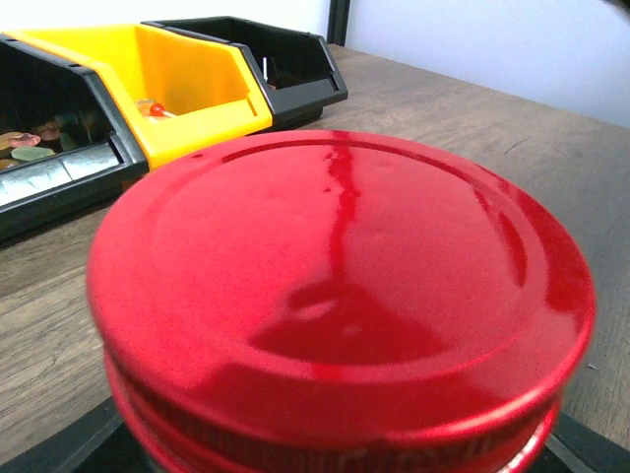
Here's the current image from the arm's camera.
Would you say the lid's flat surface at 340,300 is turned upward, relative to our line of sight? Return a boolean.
True
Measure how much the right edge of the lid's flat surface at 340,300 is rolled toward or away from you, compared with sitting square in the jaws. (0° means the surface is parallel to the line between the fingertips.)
3 deg away from me
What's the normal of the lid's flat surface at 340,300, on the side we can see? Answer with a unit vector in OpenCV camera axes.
x=0.04, y=-0.75, z=-0.67
